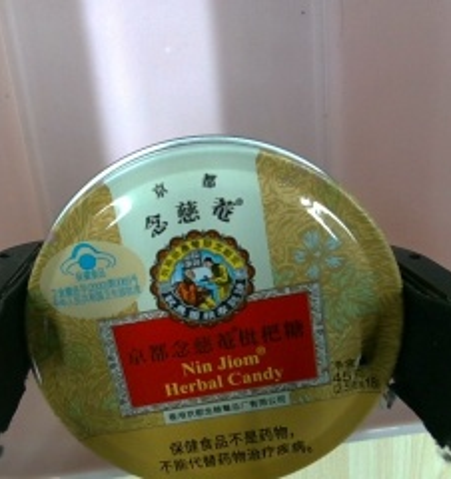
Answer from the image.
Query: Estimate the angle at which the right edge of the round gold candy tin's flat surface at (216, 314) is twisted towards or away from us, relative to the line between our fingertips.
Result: towards by 2°
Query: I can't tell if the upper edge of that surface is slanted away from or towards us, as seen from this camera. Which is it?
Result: towards
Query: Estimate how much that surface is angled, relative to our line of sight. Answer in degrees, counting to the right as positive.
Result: 6
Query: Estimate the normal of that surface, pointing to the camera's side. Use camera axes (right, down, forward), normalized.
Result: (0.11, 0.21, -0.97)
